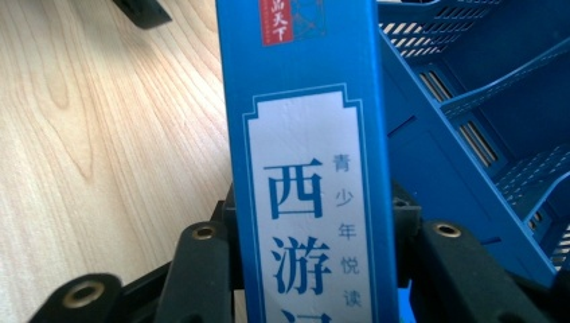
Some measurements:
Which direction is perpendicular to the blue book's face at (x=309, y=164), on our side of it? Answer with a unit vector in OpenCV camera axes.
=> (-0.22, 0.10, -0.97)
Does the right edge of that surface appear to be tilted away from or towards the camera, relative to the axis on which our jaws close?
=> Towards.
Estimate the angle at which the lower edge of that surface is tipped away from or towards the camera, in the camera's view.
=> Away by 6°.
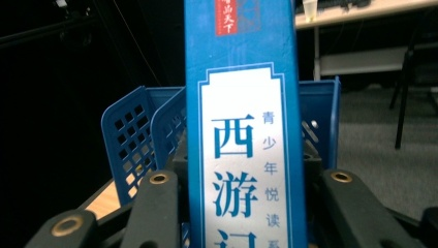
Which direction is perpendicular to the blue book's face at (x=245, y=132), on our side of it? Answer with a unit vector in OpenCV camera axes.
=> (-0.21, -0.02, -0.98)
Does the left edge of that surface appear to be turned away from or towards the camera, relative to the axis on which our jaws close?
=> Away.
